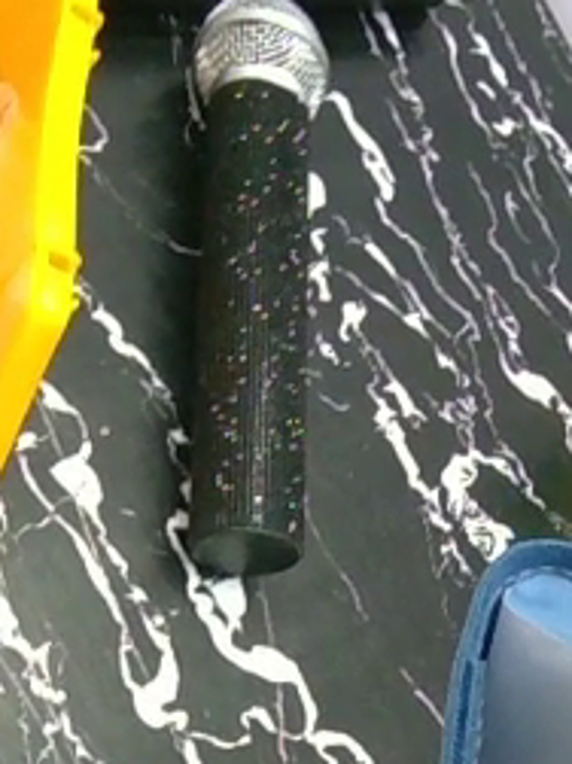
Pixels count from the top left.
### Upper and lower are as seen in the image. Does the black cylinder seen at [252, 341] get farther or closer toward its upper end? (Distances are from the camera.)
Farther.

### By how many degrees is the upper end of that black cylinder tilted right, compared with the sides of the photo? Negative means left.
1

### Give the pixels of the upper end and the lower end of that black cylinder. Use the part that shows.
[258, 81] and [247, 575]

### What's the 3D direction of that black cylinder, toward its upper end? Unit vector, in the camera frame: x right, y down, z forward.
(0.03, -0.85, 0.53)

